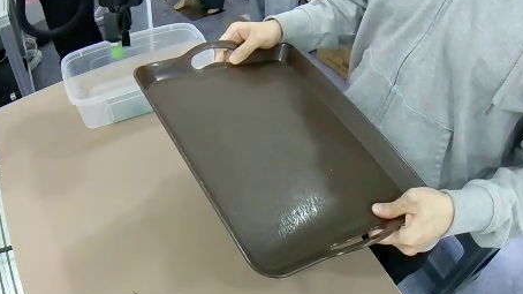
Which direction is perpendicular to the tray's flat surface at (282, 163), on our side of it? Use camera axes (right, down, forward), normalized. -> (0.19, -0.68, -0.70)
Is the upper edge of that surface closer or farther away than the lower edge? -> Farther away.
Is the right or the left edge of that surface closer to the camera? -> The left edge.
